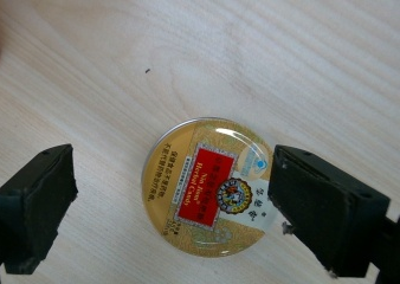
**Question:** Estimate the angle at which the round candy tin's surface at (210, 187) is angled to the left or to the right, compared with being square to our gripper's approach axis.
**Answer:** 1° left

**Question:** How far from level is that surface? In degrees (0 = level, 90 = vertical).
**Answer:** 1°

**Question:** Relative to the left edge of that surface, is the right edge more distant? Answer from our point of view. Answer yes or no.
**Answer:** yes

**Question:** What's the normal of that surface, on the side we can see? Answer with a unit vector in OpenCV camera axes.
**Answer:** (0.18, 0.05, -0.98)

